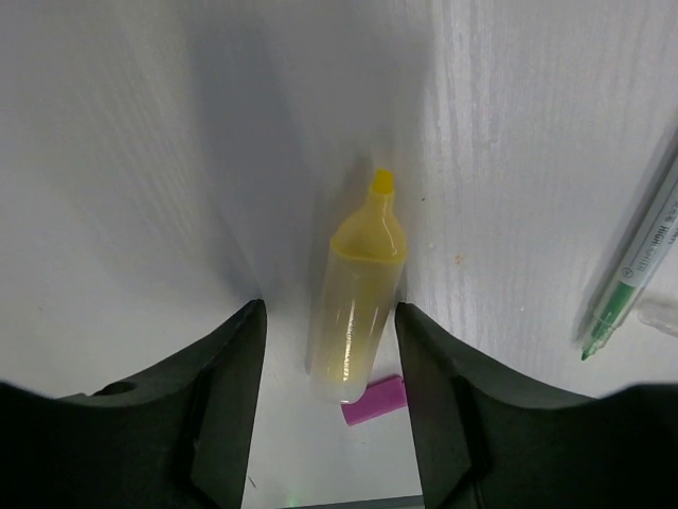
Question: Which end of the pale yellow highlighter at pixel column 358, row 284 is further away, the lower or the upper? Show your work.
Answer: Ends: lower column 331, row 401; upper column 385, row 170
Axis, upper to lower (right, down, forward): [-0.16, 0.82, 0.55]
Result: lower

